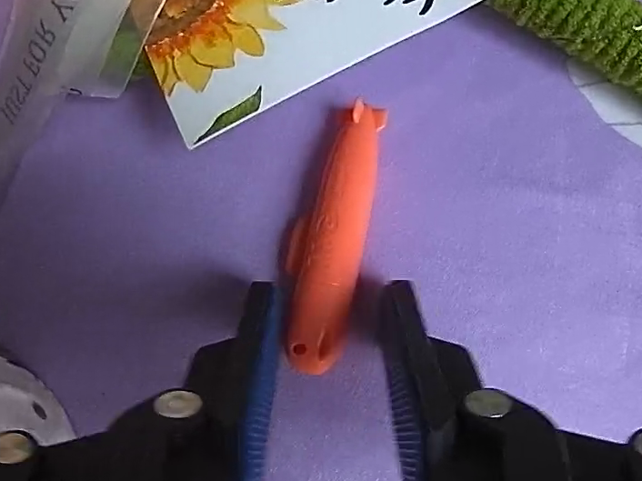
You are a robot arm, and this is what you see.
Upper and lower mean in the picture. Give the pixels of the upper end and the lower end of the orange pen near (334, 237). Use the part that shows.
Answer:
(365, 101) and (301, 372)
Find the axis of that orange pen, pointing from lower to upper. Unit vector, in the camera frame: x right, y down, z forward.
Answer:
[0.23, -0.94, 0.26]
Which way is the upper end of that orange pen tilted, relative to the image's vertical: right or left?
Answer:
right
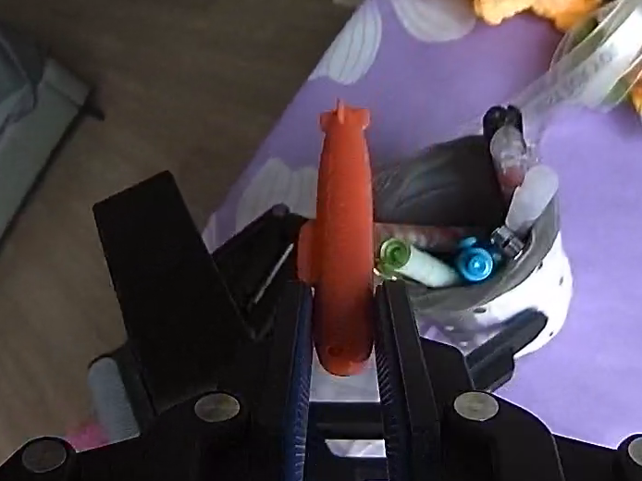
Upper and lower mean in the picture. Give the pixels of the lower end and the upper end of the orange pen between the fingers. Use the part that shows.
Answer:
(339, 375) and (345, 101)
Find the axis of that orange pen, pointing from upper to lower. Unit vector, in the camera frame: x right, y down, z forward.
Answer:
[-0.04, 0.86, -0.50]
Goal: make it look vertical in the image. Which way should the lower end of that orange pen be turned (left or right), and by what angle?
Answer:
turn it right by 1 degree
